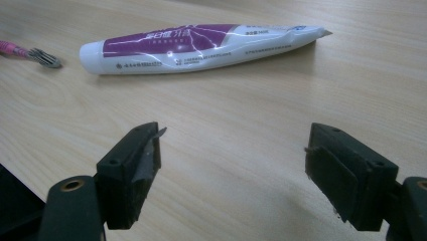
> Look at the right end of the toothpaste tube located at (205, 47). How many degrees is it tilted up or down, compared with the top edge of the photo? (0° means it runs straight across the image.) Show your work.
Ends: right (329, 33); left (81, 61)
Result: Up by 6°
